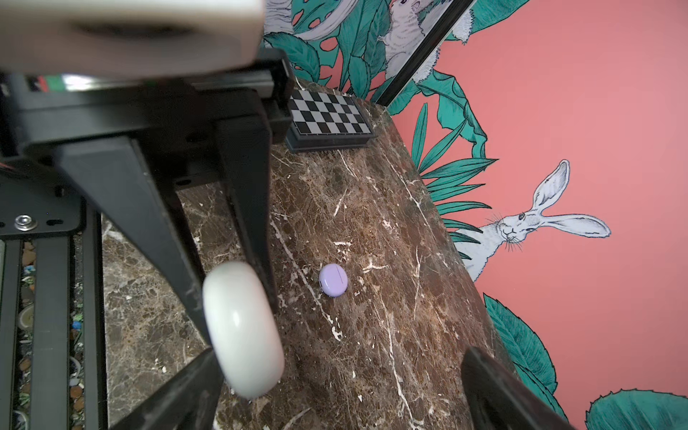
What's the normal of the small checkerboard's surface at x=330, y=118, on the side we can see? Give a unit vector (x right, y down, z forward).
(0.56, -0.46, -0.69)

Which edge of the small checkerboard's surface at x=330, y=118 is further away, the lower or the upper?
the upper edge

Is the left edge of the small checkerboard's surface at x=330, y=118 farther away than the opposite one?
no

